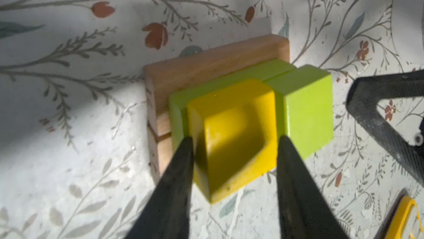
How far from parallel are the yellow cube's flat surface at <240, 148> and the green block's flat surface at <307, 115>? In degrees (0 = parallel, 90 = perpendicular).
2 deg
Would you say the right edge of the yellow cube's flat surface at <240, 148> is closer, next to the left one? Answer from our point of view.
no
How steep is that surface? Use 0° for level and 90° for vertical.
2 deg
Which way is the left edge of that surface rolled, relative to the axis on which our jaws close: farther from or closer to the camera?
closer to the camera
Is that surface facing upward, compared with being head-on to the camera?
no
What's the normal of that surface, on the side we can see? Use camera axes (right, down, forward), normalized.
x=0.48, y=0.36, z=-0.80
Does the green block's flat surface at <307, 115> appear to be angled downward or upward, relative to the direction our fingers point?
upward
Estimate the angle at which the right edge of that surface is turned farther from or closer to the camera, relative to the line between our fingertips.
farther from the camera by 34 deg
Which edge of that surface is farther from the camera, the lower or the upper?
the lower edge
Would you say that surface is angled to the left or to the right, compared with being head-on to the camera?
to the right
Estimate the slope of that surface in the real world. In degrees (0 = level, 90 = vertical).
2 deg
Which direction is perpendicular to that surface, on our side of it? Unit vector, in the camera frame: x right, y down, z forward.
x=0.51, y=0.36, z=-0.78
